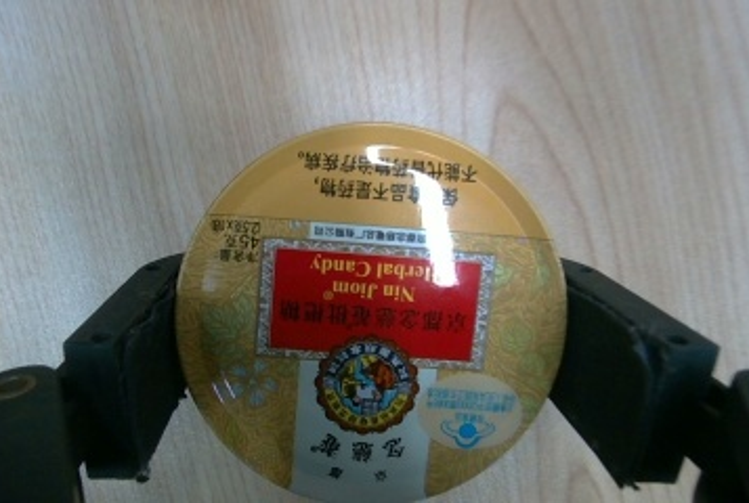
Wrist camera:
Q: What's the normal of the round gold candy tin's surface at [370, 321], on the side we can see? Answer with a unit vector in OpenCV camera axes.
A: (0.11, 0.07, -0.99)
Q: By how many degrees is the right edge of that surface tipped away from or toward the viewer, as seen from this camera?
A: away from the viewer by 6°
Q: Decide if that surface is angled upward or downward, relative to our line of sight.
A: downward
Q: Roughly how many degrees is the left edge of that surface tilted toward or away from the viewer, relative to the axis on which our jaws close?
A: away from the viewer by 1°
